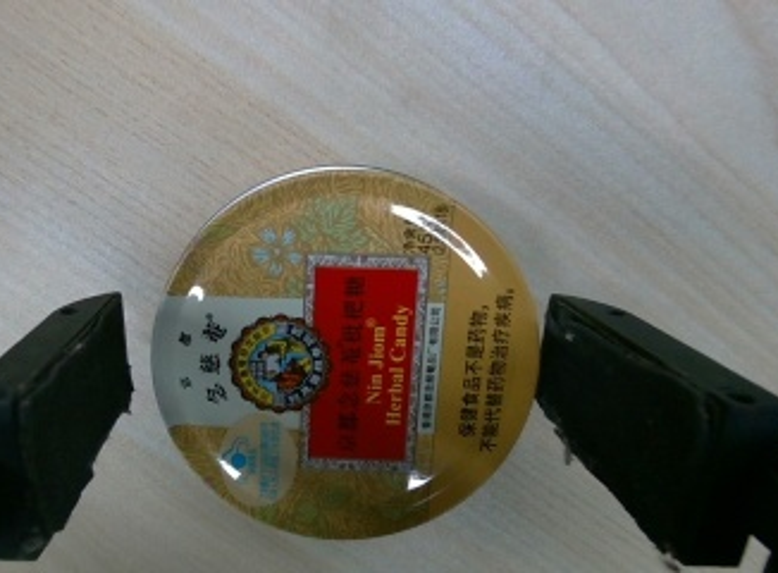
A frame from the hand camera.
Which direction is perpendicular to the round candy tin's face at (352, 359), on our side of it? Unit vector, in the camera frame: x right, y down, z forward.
[0.17, 0.18, -0.97]

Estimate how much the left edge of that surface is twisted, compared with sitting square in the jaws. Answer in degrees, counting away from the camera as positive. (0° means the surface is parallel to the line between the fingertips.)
2

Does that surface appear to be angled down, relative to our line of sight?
Yes

